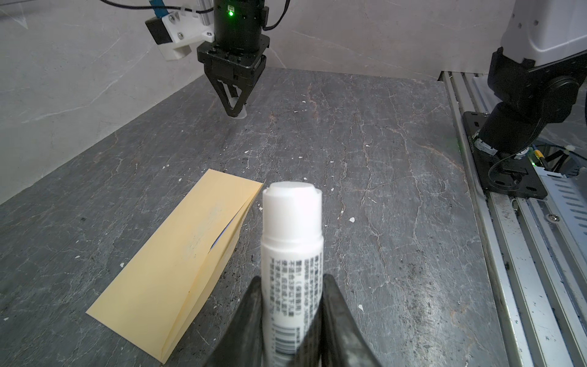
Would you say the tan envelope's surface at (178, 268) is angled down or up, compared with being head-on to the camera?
Up.

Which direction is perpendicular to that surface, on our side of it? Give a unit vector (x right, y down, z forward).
x=-0.07, y=-0.67, z=-0.74

